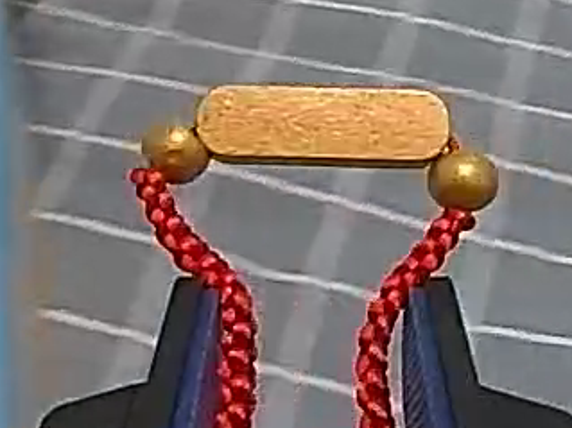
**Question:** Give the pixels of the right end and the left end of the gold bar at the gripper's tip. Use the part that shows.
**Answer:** (451, 128) and (195, 122)

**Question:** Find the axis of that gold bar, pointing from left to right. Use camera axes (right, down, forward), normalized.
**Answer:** x=1.00, y=0.03, z=-0.02

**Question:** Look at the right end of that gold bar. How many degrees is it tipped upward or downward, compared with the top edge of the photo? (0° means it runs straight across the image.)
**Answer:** 1° down

